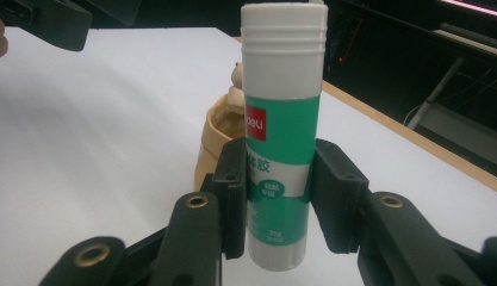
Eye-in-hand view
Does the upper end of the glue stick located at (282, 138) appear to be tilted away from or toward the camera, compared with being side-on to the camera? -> Toward the camera.
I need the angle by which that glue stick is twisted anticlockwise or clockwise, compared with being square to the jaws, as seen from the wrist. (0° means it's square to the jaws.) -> Clockwise by 1 degree.
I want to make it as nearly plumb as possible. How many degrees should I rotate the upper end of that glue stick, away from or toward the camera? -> Turn it toward the camera by 11 degrees.
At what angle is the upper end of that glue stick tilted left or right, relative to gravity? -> Left by 17 degrees.
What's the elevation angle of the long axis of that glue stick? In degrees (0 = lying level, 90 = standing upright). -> 70 degrees.
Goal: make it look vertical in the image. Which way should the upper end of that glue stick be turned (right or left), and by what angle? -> Turn it left by 4 degrees.
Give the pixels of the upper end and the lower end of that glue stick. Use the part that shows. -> (291, 4) and (273, 270)
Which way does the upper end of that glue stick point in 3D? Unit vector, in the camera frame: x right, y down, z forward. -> (0.01, -0.93, -0.37)
